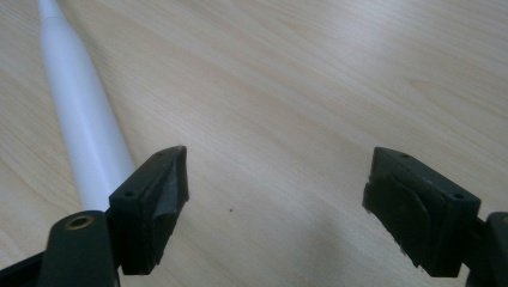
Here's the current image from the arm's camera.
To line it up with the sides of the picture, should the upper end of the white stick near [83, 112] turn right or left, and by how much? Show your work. Ends: upper [46, 0]; lower [114, 206]
Result: turn it 18° right
